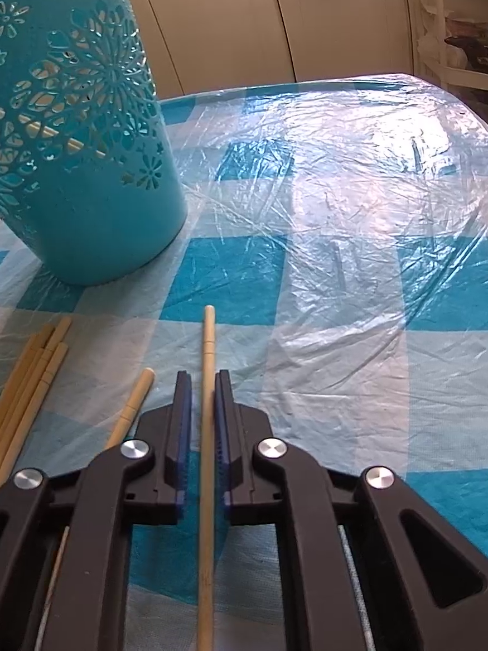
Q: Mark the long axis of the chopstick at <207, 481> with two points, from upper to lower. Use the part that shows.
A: <208, 305> and <204, 650>
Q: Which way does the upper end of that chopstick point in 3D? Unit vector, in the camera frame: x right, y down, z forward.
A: x=-0.06, y=-0.82, z=0.57
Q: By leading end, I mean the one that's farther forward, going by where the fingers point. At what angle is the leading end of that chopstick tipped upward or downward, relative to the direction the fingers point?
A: Up by 36 degrees.
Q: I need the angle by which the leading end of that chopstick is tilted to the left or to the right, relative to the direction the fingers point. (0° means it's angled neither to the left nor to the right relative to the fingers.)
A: Right by 1 degree.
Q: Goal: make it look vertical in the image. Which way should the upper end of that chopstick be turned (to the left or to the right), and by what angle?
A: Turn it left by 1 degree.
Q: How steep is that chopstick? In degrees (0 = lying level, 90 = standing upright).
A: 0 degrees.
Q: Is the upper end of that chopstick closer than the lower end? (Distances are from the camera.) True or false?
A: False.
